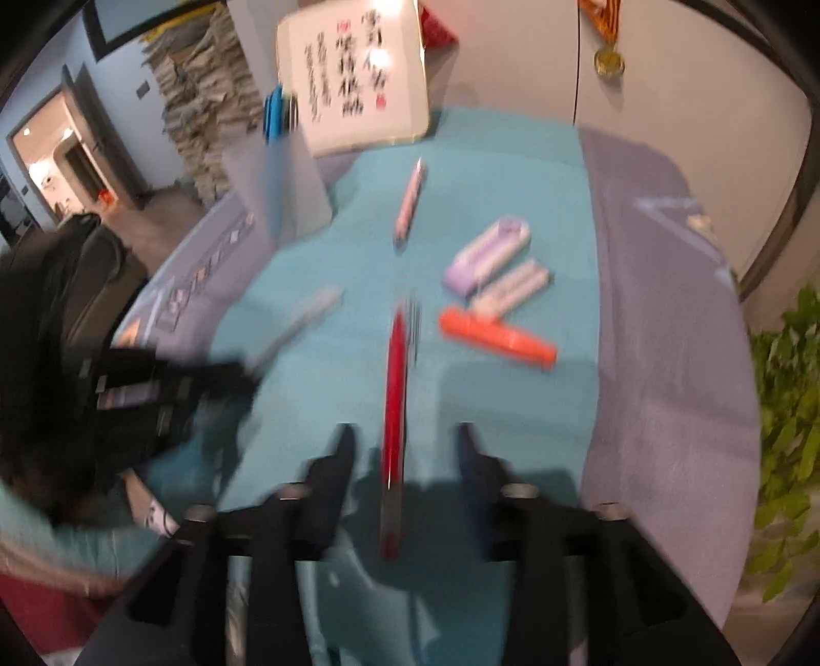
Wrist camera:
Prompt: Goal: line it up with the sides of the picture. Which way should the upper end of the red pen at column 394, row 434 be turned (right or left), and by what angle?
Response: Turn it left by 2 deg.

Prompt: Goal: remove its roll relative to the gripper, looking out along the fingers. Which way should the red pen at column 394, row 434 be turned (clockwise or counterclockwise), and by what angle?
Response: Turn it counterclockwise by 2 deg.

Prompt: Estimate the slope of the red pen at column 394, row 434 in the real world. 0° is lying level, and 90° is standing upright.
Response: 3 deg.

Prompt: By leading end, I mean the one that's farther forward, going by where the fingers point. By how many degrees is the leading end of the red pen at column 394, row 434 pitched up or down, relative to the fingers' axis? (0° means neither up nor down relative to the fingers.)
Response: Up by 48 deg.

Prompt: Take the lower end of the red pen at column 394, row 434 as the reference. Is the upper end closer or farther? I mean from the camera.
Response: Farther.

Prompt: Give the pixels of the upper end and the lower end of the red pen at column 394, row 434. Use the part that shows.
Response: column 400, row 307 and column 390, row 559

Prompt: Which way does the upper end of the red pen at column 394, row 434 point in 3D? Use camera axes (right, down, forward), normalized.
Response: [0.02, -0.86, 0.51]

